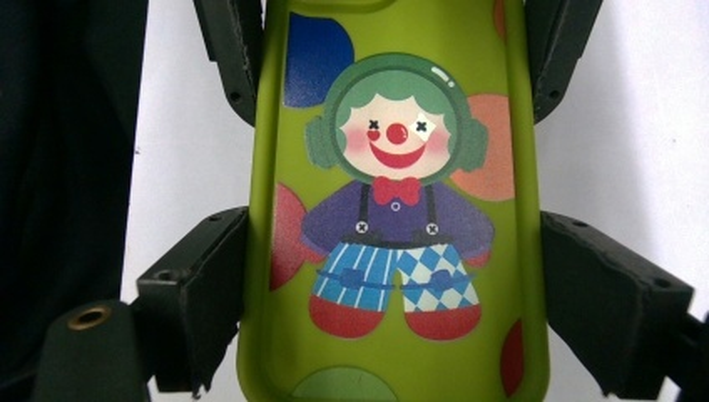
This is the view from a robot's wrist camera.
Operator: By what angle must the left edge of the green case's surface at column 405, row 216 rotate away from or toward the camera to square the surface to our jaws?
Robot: 0°
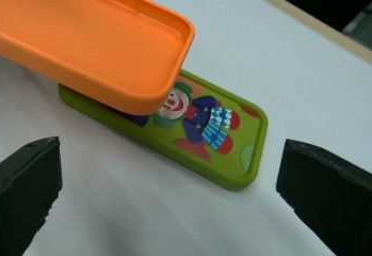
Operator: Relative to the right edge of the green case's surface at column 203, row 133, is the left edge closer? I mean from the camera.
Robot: yes
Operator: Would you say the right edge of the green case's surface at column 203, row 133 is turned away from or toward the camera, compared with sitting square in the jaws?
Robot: away from the camera
